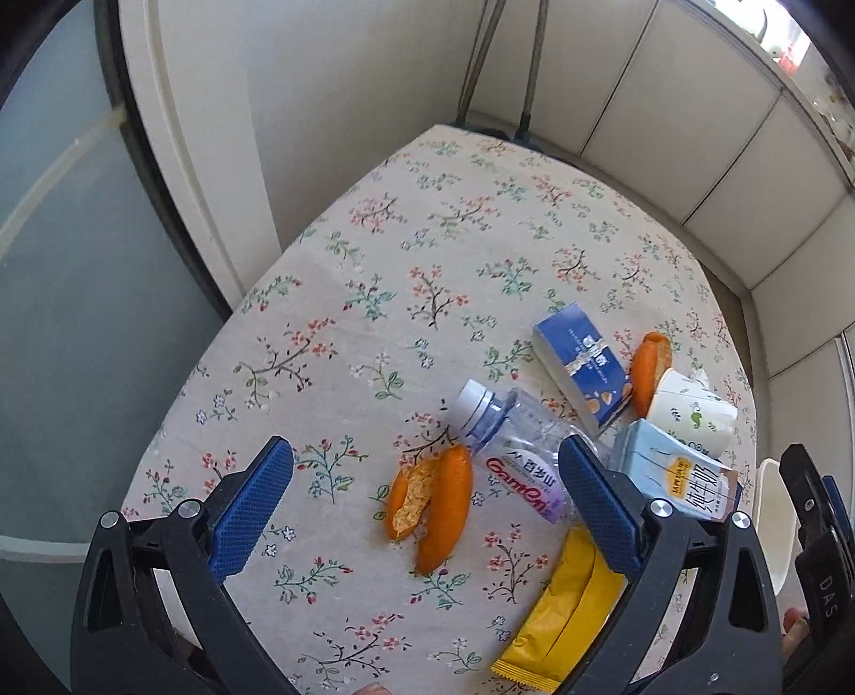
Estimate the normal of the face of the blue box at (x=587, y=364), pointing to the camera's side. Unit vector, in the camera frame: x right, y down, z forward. [0.13, -0.41, -0.90]
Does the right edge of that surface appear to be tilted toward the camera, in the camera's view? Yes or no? no
